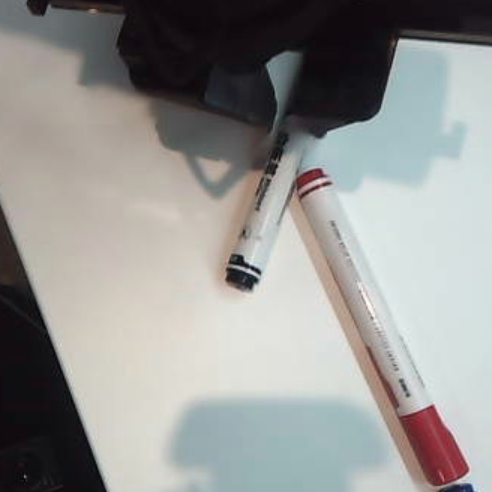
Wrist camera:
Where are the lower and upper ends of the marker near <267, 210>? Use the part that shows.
<237, 288> and <297, 129>
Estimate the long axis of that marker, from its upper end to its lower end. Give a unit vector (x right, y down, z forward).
[-0.34, 0.89, -0.31]
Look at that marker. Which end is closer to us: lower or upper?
Lower.
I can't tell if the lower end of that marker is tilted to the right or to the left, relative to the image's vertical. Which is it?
Left.
